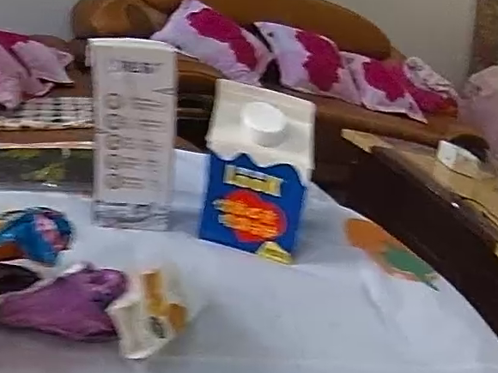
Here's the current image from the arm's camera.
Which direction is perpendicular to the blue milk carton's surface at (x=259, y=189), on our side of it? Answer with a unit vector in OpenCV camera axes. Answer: (-0.03, 0.31, -0.95)
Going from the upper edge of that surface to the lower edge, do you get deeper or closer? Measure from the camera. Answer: deeper
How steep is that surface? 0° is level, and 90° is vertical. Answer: 88°
